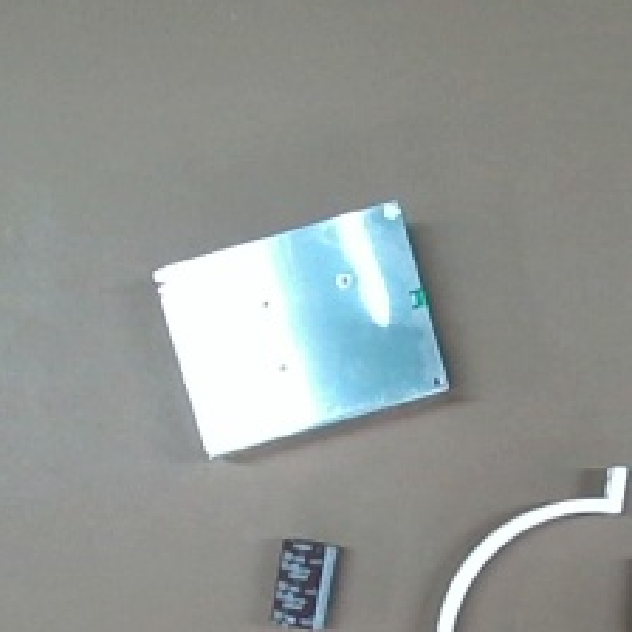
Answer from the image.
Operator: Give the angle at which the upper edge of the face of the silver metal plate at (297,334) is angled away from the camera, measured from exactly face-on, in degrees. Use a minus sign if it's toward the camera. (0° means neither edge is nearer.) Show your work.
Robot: Normal (right, down, forward): [-0.07, -0.13, -0.99]
Result: 7
